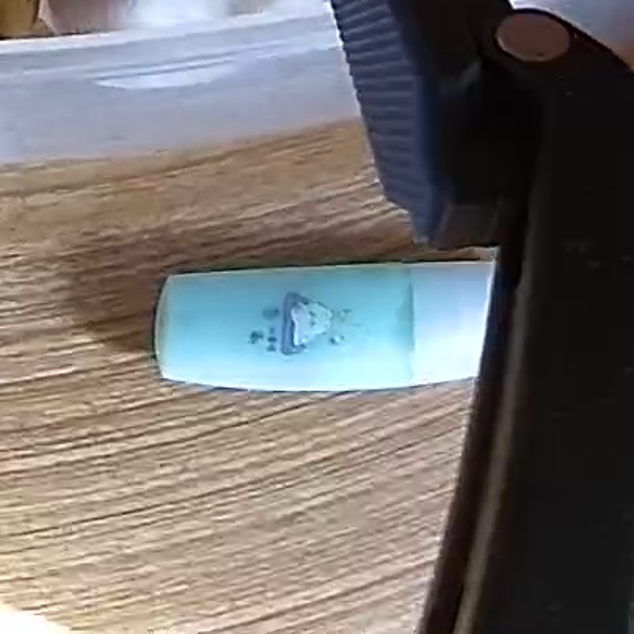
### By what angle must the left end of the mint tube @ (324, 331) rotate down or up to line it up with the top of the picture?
0°

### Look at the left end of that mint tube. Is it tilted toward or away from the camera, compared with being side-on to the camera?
toward the camera

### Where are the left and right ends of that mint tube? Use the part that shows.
(154, 324) and (494, 324)

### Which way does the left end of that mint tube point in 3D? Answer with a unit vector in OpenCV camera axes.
(-0.97, -0.04, -0.23)

